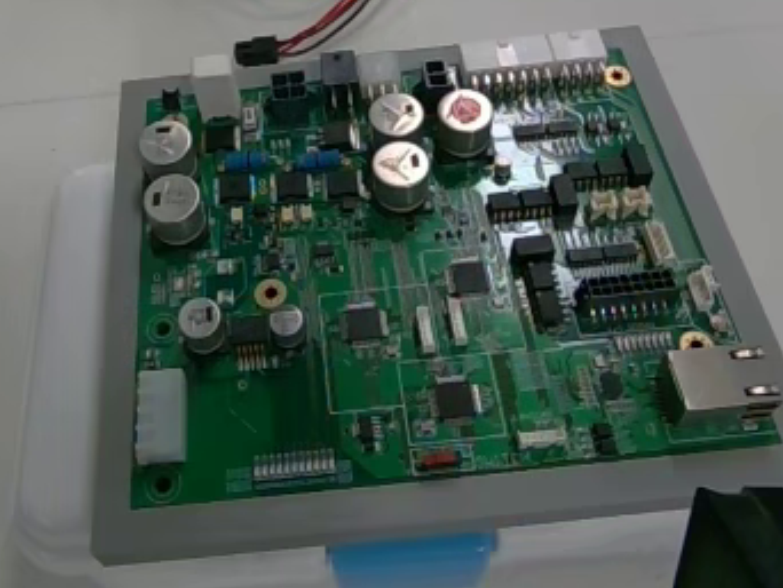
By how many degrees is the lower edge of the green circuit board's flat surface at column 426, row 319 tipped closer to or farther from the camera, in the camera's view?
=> 24 degrees closer
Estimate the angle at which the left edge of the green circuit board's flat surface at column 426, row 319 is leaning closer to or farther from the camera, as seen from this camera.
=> 2 degrees closer
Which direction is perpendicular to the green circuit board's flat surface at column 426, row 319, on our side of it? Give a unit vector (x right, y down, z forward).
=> [0.00, -0.43, -0.90]
